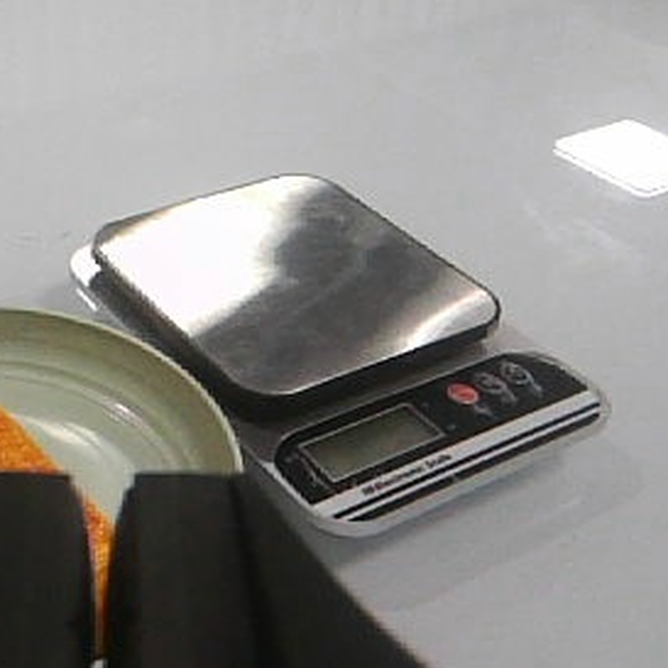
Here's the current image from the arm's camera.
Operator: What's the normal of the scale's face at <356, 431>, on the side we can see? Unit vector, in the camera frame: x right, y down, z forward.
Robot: [0.20, -0.74, -0.64]
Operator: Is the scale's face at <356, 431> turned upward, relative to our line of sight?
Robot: yes
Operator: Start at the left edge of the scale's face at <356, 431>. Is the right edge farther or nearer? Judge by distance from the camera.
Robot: farther
